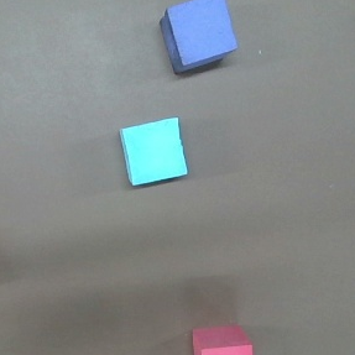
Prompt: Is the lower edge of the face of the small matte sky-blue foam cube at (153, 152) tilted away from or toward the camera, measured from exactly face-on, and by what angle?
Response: away by 3°

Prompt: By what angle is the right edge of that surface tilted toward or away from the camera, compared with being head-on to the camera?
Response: away by 5°

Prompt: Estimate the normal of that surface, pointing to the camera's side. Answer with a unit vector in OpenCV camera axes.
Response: (0.14, 0.11, -0.98)

